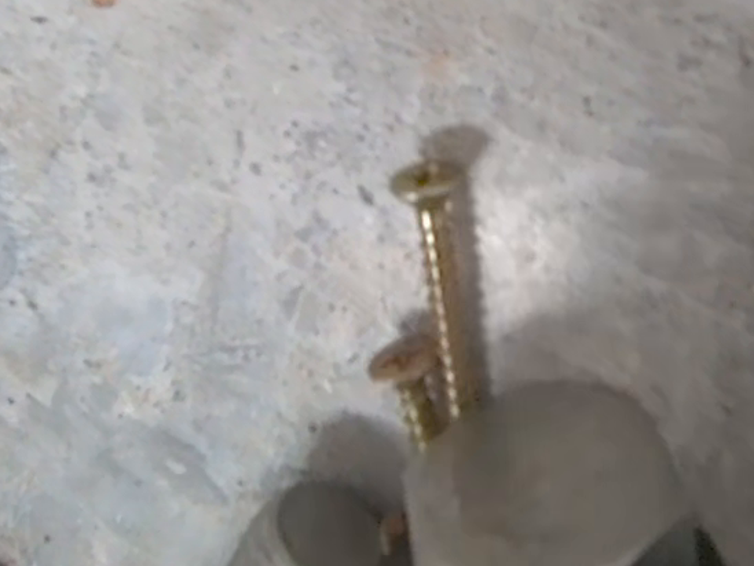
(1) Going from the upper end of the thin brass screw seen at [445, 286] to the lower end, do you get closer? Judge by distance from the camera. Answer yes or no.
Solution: No
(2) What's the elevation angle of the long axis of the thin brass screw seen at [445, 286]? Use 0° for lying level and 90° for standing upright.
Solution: 1°
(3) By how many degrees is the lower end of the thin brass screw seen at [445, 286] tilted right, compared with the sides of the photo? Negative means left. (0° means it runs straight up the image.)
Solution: 8
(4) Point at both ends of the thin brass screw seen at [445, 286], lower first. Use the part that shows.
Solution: [464, 420] and [427, 159]
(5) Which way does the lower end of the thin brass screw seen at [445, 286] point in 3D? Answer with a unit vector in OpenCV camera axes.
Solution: (0.18, 0.90, 0.39)
